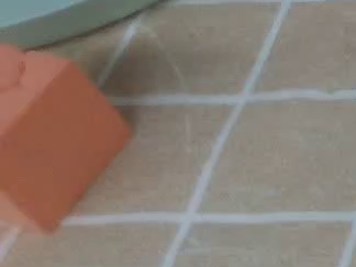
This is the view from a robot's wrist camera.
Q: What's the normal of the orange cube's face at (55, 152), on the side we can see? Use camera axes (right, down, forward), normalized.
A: [0.69, 0.25, -0.68]
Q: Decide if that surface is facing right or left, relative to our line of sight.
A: Right
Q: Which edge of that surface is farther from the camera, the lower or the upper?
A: Lower
